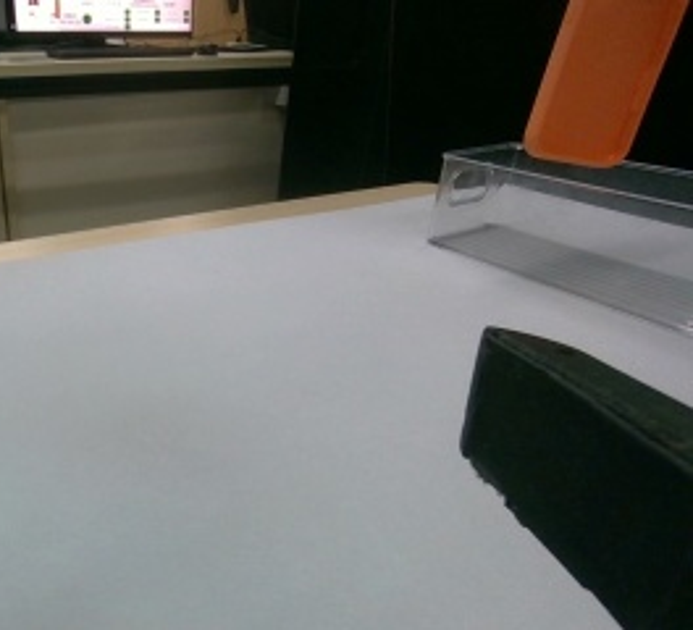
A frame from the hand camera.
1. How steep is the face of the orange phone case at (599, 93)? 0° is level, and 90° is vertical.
85°.
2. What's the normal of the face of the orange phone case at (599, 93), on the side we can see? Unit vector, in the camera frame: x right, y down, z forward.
(-0.14, 0.34, -0.93)
